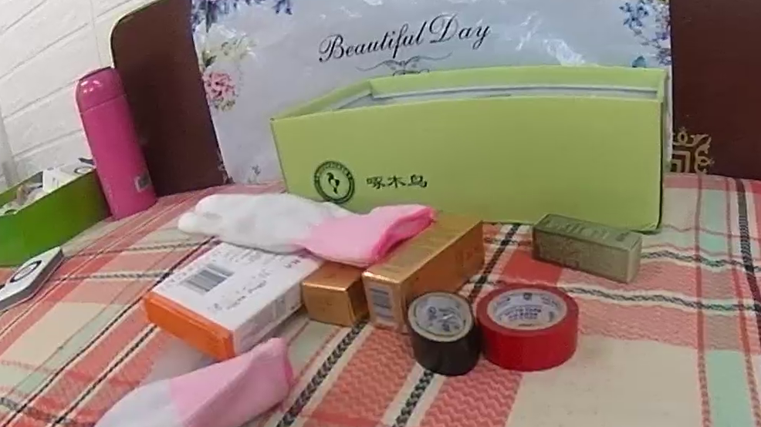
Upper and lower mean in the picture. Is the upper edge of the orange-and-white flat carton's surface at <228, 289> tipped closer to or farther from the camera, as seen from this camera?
farther

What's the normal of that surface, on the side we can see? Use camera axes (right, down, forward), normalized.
(0.07, -0.89, -0.45)

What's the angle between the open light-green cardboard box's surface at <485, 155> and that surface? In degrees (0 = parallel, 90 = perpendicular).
88°

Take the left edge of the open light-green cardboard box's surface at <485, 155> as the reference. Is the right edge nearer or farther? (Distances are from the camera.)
nearer

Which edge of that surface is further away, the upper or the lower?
lower

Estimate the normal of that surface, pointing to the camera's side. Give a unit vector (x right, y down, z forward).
(-0.44, 0.41, -0.80)

